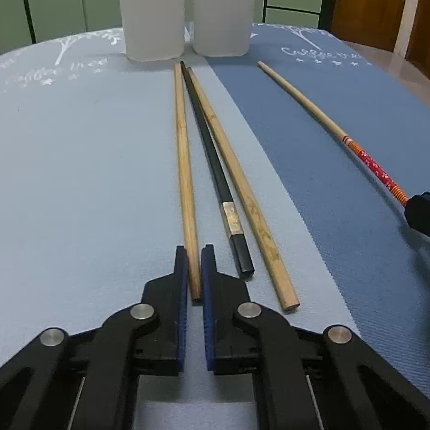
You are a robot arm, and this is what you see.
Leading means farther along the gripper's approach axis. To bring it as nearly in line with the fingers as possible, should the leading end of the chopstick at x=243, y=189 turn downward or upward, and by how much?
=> turn it downward by 29 degrees
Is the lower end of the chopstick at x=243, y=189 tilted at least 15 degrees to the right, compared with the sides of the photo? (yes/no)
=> yes
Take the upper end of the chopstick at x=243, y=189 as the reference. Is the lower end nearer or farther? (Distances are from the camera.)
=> nearer
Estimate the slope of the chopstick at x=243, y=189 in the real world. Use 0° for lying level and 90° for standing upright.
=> 1 degree
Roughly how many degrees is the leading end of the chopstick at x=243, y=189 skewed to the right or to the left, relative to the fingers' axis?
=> to the left by 12 degrees
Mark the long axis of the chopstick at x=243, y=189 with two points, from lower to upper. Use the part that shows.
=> x=293, y=309 and x=188, y=70
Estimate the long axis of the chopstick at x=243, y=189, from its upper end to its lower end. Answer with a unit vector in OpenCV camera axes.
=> (0.24, 0.76, -0.60)
